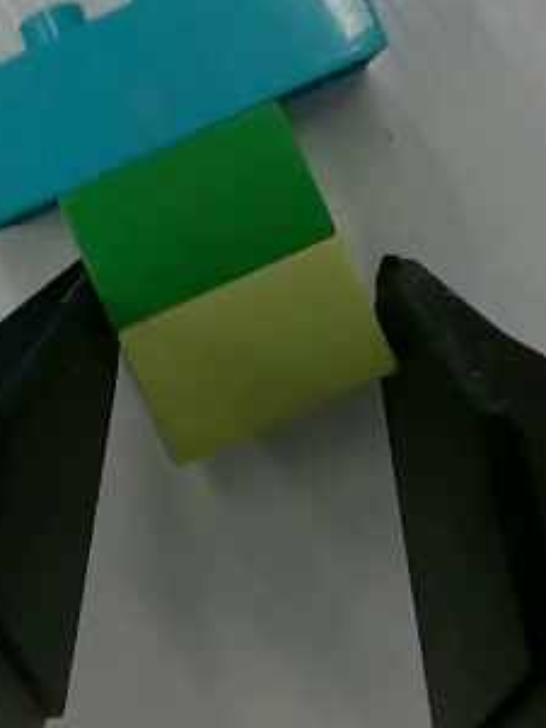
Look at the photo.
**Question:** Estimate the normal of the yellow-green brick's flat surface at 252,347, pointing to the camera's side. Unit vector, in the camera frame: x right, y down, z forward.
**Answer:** [-0.01, 0.22, -0.98]

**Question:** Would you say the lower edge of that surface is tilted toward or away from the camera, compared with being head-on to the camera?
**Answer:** Away from the camera.

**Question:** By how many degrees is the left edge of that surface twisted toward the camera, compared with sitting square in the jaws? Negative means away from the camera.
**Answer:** -1

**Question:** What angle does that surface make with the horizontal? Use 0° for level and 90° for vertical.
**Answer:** 0°.

